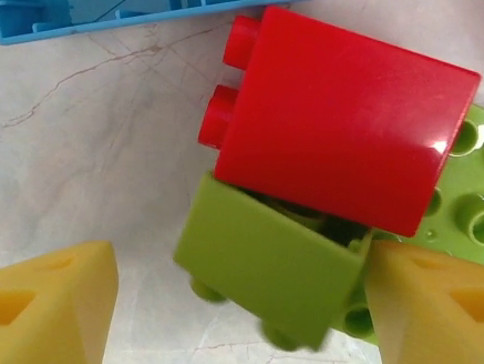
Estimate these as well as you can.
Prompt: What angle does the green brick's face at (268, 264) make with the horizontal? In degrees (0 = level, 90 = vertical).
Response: 9 deg

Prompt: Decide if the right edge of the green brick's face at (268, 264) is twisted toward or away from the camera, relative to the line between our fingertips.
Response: toward the camera

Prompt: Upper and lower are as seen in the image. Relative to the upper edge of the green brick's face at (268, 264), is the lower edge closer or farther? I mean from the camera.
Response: farther

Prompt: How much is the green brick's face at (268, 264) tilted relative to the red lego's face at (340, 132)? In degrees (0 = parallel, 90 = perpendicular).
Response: 9 deg

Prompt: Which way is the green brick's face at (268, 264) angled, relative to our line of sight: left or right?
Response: left

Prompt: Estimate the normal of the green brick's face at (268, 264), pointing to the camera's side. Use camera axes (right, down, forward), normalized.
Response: x=-0.18, y=0.35, z=-0.92

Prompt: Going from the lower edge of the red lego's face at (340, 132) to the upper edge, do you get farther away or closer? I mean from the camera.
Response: closer

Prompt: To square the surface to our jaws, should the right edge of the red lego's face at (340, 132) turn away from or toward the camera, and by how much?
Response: turn it away from the camera by 2 deg

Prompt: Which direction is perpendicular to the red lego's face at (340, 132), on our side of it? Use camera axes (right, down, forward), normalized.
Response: x=-0.03, y=0.37, z=-0.93

